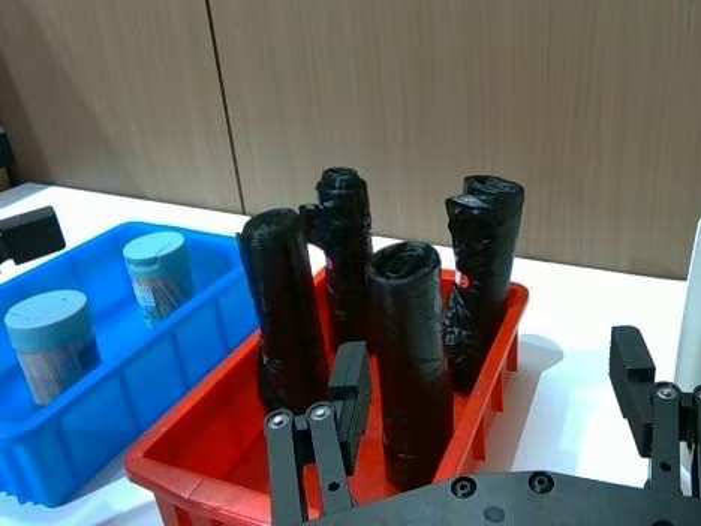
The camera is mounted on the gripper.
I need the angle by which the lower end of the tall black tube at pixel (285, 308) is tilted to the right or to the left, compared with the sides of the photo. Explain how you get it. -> Ends: lower (299, 413); upper (272, 209)
Result: 7 degrees right.
